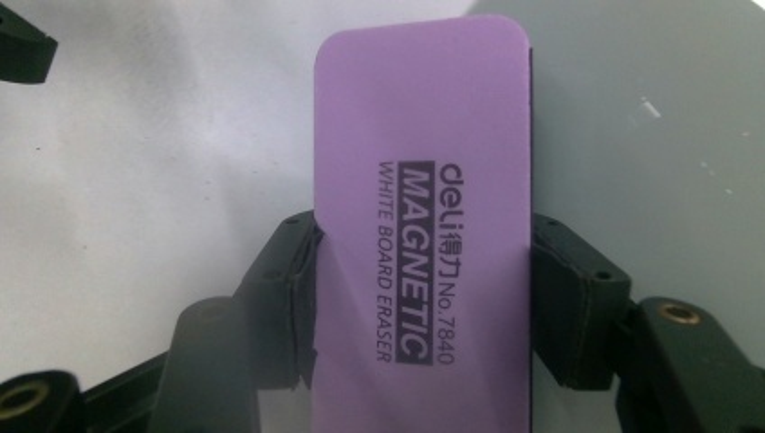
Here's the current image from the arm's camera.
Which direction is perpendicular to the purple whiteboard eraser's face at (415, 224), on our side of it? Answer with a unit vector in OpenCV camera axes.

x=-0.24, y=-0.02, z=-0.97

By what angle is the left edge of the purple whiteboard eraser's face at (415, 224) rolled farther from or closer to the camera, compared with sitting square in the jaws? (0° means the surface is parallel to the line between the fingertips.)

farther by 14 degrees

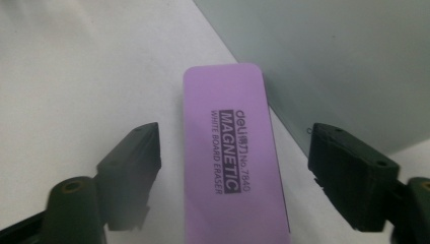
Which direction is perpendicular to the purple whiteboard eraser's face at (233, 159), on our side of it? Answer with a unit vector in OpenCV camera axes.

x=-0.01, y=-0.39, z=-0.92

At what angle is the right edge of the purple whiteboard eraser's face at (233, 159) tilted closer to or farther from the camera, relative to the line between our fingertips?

closer by 1 degree

